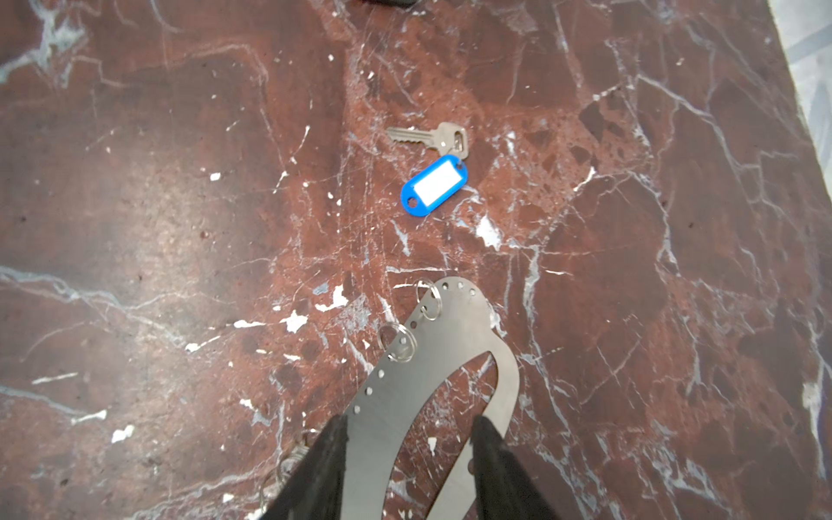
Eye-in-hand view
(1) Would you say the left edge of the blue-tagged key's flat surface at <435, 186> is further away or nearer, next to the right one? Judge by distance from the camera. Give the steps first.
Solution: Normal (right, down, forward): (0.23, -0.16, -0.96)
Result: Nearer.
